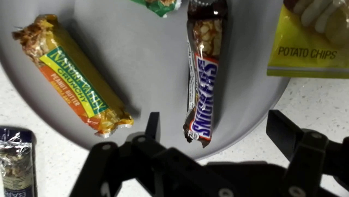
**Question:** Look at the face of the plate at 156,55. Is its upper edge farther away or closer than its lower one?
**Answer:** closer

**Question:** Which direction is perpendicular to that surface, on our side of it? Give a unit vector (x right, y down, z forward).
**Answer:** x=-0.06, y=0.47, z=-0.88

